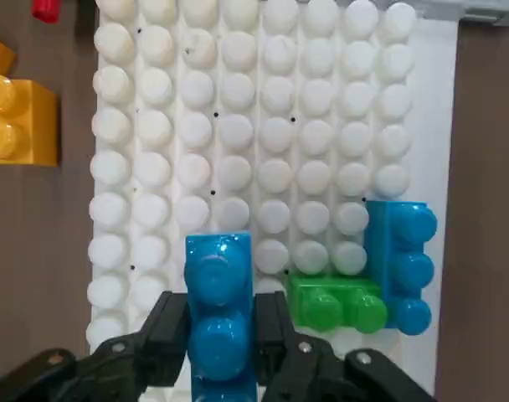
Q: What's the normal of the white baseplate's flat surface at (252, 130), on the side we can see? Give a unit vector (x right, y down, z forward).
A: x=0.10, y=0.02, z=-1.00
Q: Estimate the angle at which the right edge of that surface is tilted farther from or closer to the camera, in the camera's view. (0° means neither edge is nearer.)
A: 5° farther from the camera.
